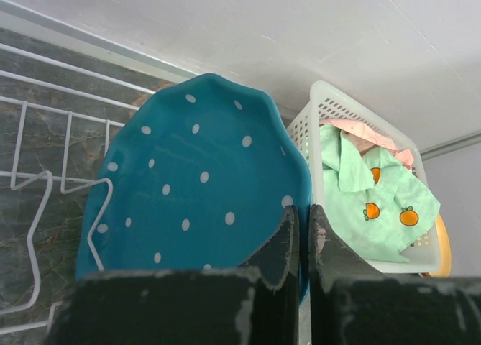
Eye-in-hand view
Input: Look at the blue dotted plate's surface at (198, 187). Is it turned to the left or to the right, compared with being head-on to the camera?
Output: left
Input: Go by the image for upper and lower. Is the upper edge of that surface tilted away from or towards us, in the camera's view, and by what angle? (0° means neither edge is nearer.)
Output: 10 degrees away
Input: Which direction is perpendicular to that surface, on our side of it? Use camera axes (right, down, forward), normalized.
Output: (-0.60, -0.16, -0.78)
